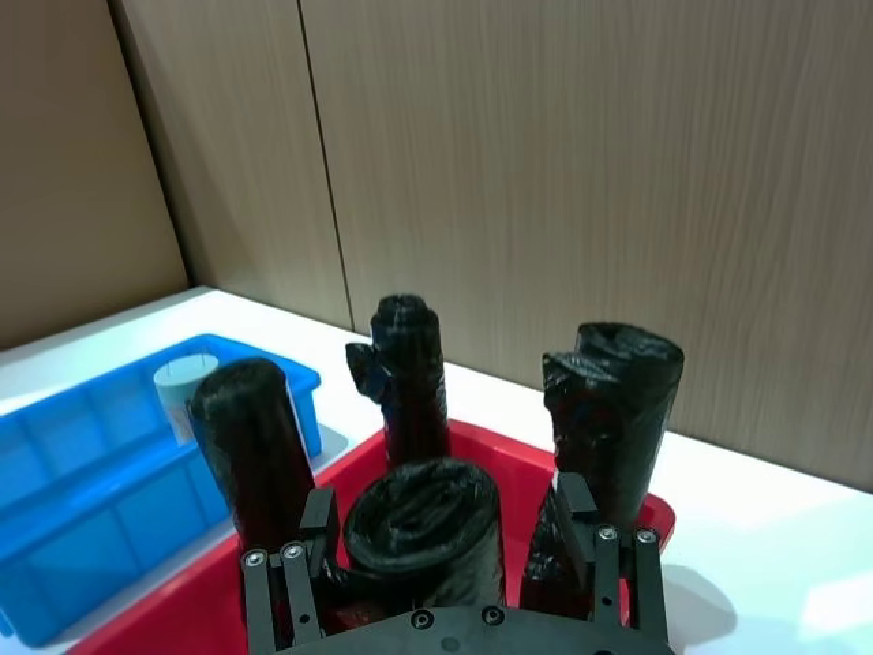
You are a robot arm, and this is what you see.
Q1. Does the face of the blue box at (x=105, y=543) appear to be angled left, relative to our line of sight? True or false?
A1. false

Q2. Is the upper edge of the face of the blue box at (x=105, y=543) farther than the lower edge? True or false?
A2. false

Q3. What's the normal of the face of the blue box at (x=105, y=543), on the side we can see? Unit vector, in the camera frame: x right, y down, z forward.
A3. x=0.80, y=0.24, z=-0.56

